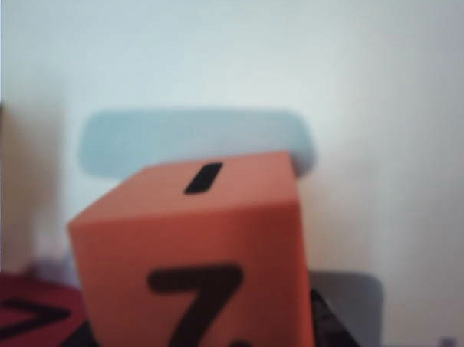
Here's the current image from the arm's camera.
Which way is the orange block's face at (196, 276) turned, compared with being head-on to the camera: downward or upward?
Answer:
downward
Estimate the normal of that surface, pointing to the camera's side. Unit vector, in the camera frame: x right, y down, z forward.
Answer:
x=-0.02, y=0.25, z=-0.97
